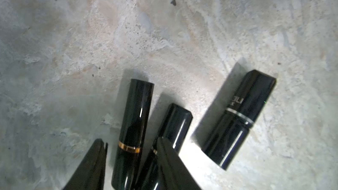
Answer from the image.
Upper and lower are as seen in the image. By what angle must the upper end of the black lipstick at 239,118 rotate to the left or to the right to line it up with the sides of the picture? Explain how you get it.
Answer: Ends: upper 264,73; lower 214,161
Result: turn it 29 degrees left
